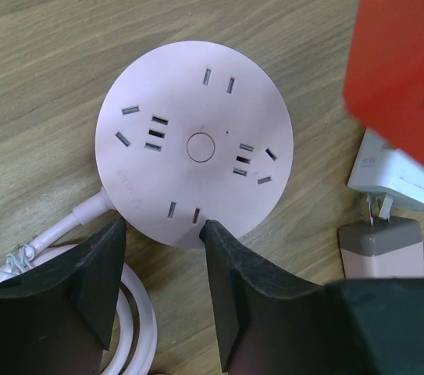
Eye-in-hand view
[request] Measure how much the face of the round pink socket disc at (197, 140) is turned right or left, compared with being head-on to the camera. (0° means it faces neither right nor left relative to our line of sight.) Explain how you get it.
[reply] Normal (right, down, forward): x=0.29, y=0.05, z=-0.95
Result: right by 14°
